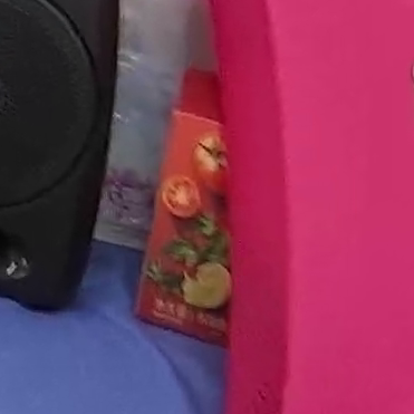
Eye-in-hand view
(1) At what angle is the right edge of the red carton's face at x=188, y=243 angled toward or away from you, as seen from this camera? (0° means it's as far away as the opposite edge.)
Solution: toward me by 8 degrees
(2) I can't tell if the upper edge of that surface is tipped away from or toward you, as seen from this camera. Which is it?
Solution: toward me
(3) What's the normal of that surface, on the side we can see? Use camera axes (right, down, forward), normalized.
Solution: [-0.11, 0.18, -0.98]
